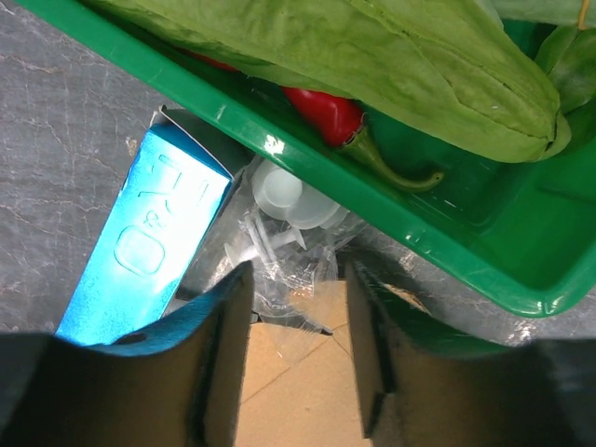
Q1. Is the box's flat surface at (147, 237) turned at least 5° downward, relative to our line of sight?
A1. yes

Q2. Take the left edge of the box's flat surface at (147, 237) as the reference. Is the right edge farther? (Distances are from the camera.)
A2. no

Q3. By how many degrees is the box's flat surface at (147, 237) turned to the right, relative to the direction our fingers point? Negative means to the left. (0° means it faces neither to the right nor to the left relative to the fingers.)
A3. -4

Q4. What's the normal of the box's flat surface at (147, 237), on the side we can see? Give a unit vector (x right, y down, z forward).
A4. (-0.07, 0.27, -0.96)

